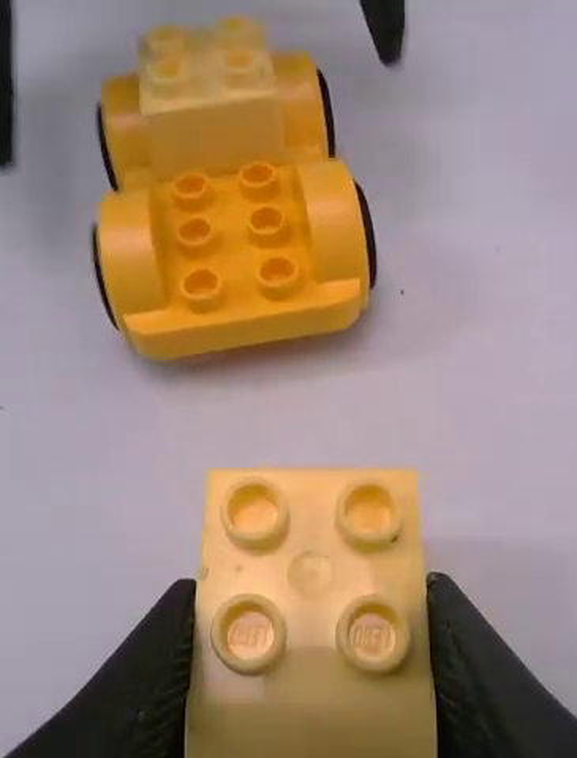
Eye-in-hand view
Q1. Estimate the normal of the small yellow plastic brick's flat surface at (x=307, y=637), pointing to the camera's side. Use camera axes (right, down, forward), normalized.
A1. (0.00, -0.44, -0.90)

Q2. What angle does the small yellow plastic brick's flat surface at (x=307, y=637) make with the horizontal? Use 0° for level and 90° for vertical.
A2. 9 degrees.

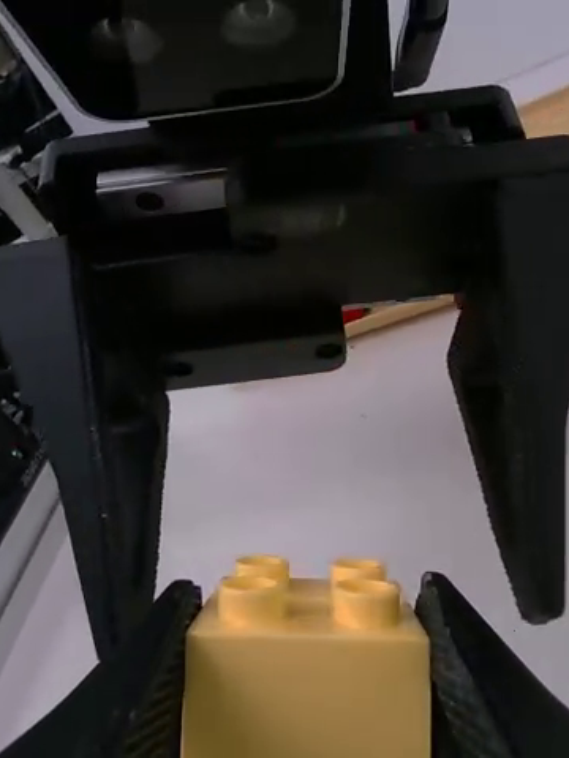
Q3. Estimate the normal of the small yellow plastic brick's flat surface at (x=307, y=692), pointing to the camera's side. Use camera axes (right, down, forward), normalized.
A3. (-0.06, 0.00, -1.00)

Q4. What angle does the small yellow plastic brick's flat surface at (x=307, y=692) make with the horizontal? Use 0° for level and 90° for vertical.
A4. 56 degrees.

